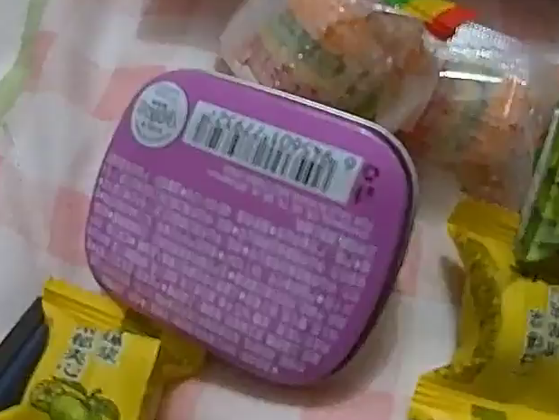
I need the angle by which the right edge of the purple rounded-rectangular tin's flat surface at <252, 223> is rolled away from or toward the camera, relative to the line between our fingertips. toward the camera by 14°
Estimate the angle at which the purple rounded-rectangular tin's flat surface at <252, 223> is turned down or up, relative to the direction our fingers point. up by 28°
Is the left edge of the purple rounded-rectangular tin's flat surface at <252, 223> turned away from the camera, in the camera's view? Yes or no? yes
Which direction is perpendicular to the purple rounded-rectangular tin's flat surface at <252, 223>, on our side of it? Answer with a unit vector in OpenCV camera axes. [-0.28, -0.10, -0.95]
